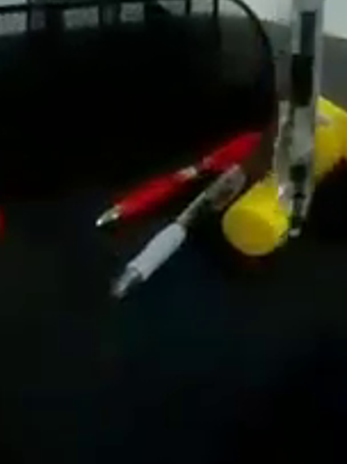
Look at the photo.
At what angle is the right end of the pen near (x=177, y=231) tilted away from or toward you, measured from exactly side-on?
Away by 48 degrees.
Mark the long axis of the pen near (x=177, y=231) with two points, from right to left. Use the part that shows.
(x=241, y=166) and (x=111, y=292)
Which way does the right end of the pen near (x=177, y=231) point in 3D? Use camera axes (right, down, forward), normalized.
x=0.49, y=-0.49, z=0.72
